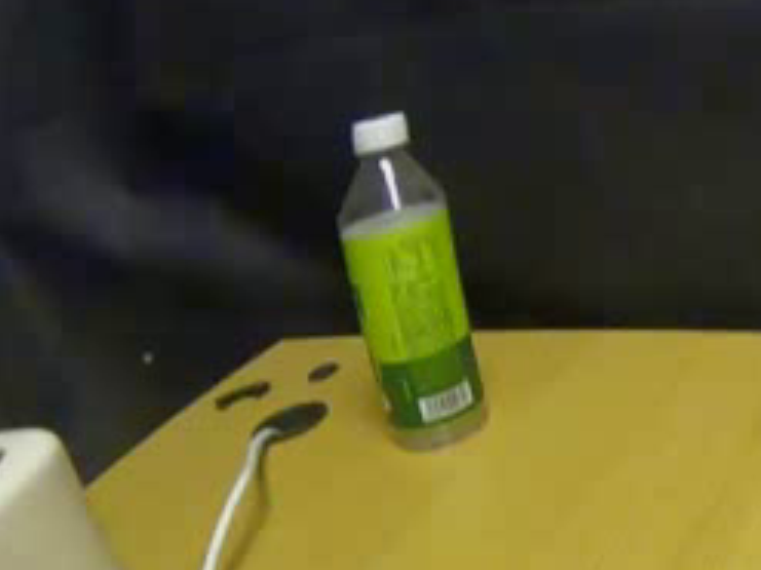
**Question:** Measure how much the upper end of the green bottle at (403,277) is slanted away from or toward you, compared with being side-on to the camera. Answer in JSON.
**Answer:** {"direction": "toward", "degrees": 5}

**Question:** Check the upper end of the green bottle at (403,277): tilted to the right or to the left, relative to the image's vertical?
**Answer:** left

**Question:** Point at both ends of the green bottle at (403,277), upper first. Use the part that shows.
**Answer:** (378,113) and (443,440)

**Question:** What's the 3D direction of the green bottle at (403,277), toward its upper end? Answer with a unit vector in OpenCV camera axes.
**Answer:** (-0.24, -0.97, -0.09)

